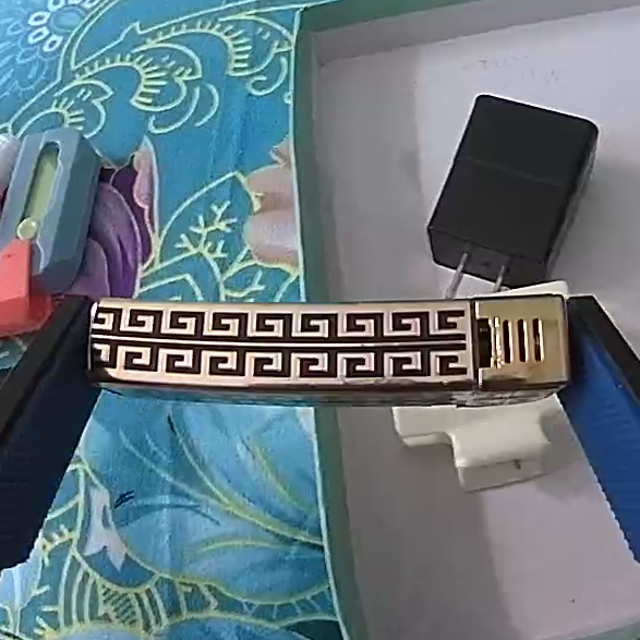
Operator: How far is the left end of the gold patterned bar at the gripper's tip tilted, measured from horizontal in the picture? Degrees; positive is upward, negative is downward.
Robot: 0
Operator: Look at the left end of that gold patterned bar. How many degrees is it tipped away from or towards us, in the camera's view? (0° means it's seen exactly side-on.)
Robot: 3 degrees away from us
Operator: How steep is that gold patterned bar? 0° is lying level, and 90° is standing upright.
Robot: 8 degrees
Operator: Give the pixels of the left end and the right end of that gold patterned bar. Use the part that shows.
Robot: x=90, y=344 and x=567, y=346
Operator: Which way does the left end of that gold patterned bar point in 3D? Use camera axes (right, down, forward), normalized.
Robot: (-1.00, 0.00, 0.06)
